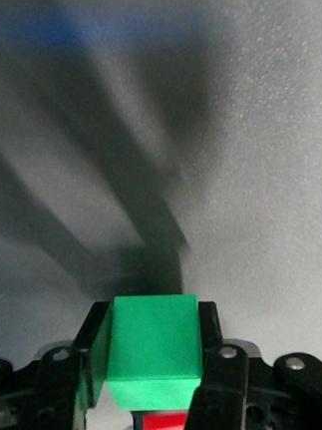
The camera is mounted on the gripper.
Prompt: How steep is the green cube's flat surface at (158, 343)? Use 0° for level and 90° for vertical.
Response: 89°

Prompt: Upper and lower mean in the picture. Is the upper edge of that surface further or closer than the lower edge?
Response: further

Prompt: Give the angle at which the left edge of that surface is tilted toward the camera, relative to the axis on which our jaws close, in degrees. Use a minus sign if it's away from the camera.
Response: -2

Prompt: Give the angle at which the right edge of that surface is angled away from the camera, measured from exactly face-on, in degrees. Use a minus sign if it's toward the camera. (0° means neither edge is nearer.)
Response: -6

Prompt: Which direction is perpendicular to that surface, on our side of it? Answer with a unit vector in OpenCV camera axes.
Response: (-0.09, -0.68, -0.73)

